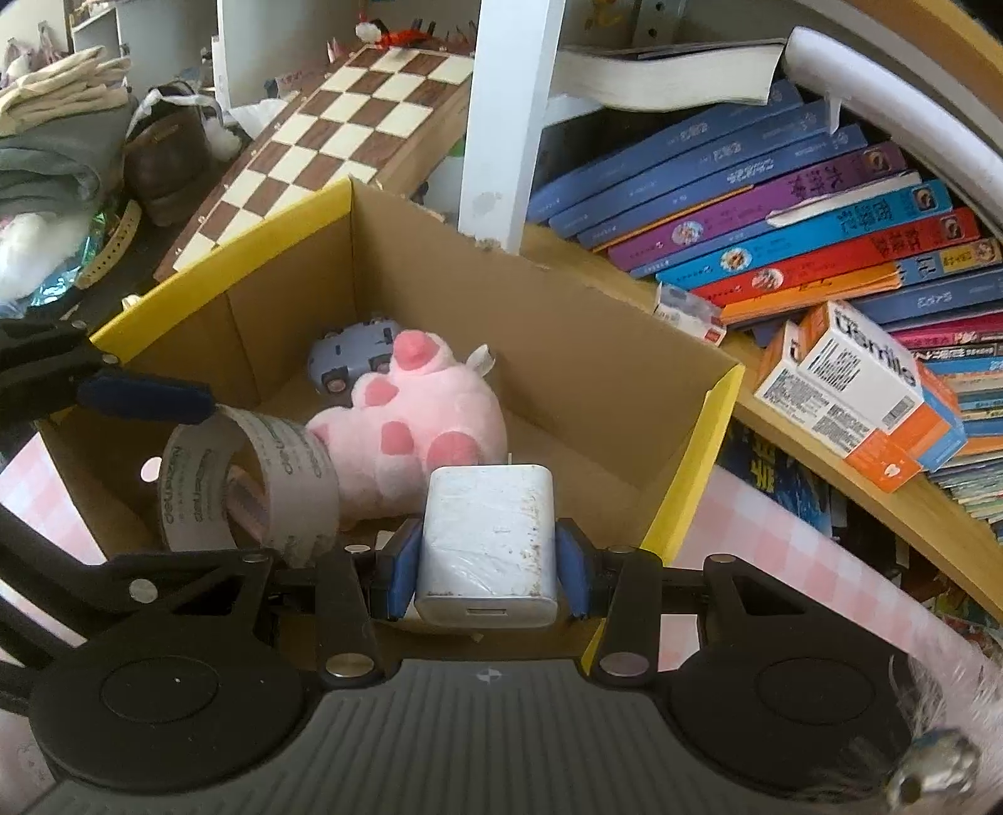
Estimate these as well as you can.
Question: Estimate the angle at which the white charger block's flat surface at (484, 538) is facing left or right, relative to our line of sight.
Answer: Left by 6 deg

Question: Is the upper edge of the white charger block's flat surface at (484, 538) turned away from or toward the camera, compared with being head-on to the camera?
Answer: Away

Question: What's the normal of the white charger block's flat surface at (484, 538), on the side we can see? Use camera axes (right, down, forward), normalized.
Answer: (-0.07, -0.69, -0.72)

